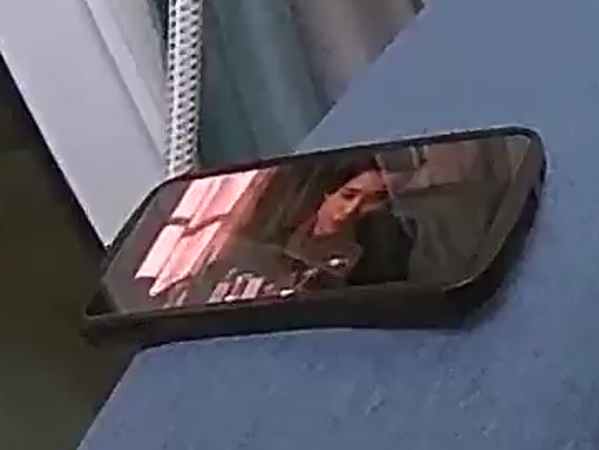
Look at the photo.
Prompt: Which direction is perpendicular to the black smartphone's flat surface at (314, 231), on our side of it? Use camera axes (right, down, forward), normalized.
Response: (-0.37, -0.76, -0.53)

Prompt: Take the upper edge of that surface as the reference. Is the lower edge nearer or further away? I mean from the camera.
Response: nearer

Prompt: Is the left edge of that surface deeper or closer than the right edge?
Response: deeper

